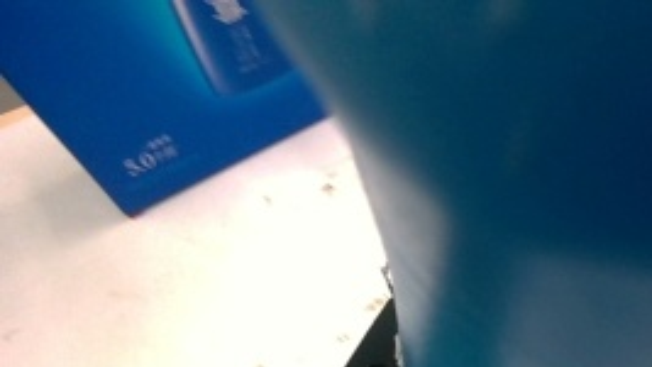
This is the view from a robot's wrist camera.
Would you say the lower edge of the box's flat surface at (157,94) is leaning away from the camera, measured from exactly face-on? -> yep
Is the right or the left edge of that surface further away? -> the right edge
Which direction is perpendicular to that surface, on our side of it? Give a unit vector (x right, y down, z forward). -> x=0.44, y=0.42, z=-0.80
